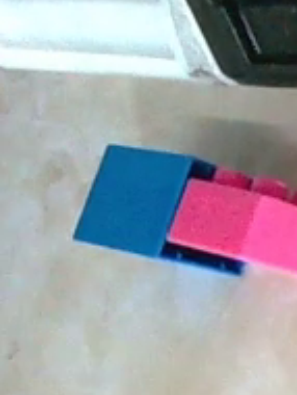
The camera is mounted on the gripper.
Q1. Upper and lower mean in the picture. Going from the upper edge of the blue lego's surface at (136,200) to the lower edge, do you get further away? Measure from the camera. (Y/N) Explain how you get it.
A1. Normal (right, down, forward): (-0.76, -0.28, -0.58)
Result: N

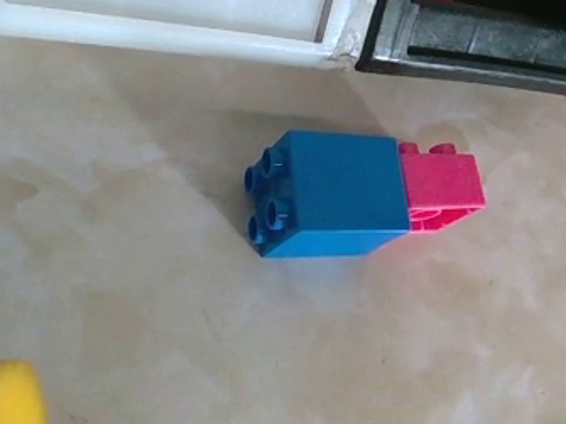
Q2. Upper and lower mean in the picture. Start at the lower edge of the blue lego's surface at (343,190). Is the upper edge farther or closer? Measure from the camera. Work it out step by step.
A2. Normal (right, down, forward): (0.36, -0.31, -0.88)
Result: Farther.

